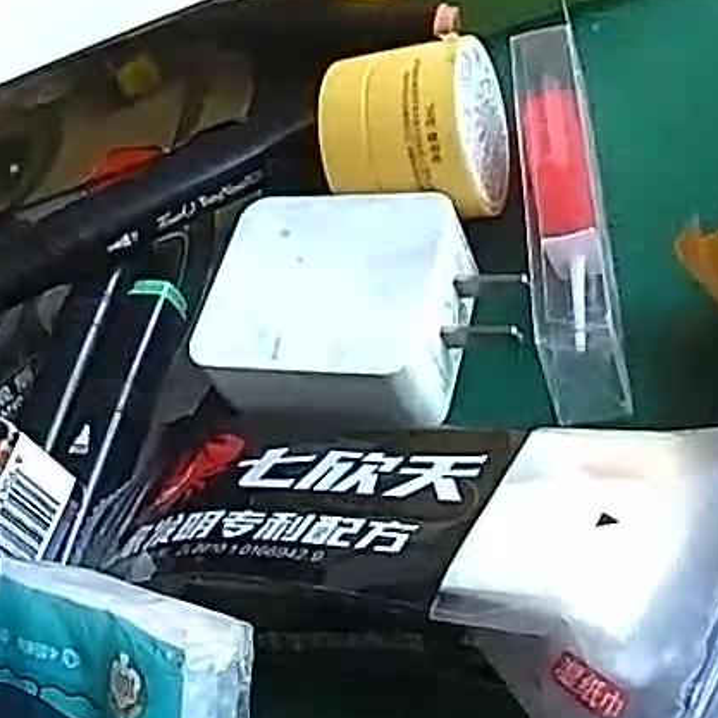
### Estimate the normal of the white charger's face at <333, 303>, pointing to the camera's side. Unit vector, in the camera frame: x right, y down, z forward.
x=-0.32, y=-0.53, z=-0.78

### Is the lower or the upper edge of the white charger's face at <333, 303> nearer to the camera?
Lower

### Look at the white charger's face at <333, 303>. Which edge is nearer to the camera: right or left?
Right

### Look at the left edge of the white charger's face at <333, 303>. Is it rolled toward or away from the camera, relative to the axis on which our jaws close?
Away

